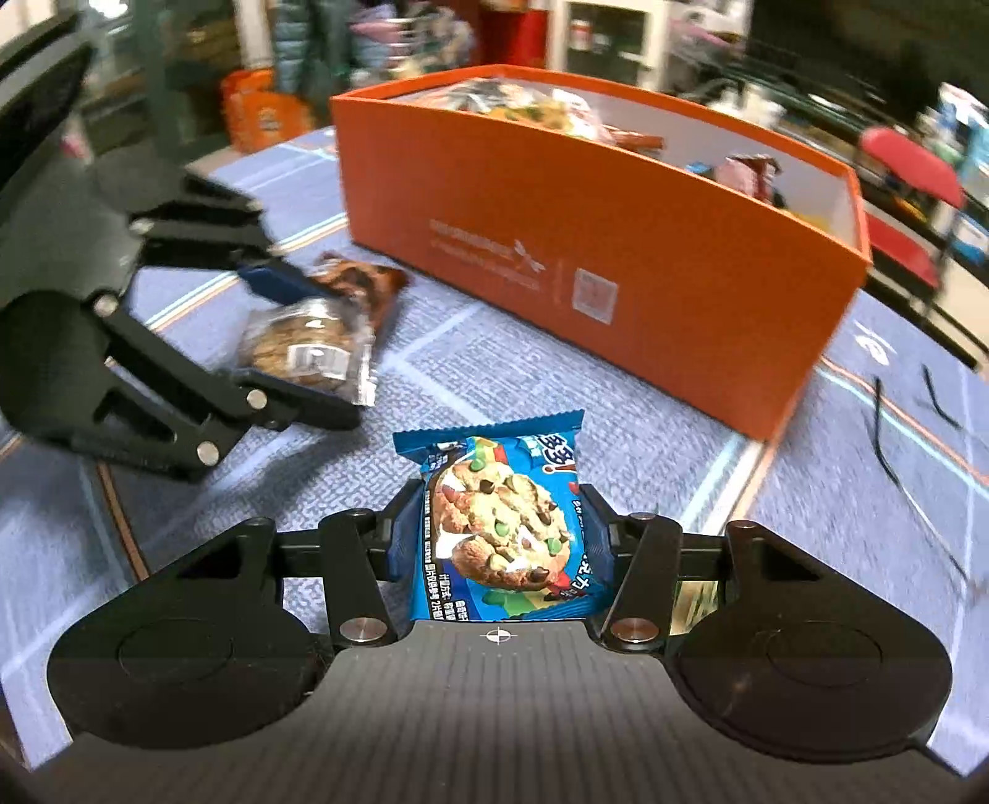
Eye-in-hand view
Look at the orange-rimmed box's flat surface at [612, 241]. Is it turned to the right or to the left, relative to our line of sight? To the left
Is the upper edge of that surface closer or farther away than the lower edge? Closer
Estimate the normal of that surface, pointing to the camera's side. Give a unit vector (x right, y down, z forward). (-0.60, 0.61, -0.52)
